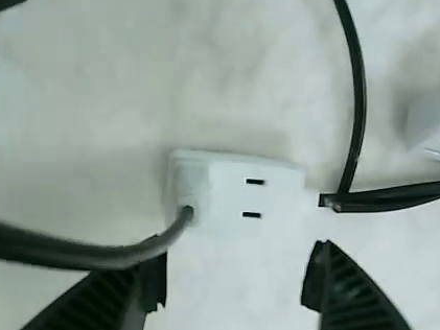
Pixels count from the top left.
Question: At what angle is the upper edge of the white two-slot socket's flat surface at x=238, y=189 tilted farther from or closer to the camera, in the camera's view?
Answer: 10° closer

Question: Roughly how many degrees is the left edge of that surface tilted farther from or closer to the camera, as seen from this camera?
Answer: 7° closer

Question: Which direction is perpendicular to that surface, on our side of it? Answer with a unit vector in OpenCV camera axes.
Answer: [0.09, 0.12, -0.99]

